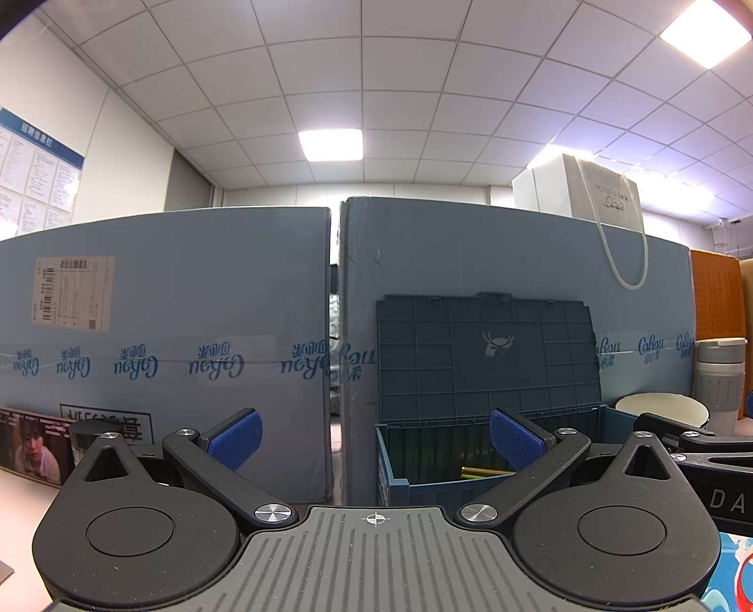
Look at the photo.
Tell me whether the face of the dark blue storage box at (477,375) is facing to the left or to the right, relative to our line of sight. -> To the right.
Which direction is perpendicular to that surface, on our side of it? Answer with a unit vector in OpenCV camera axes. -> x=0.07, y=-0.32, z=-0.95
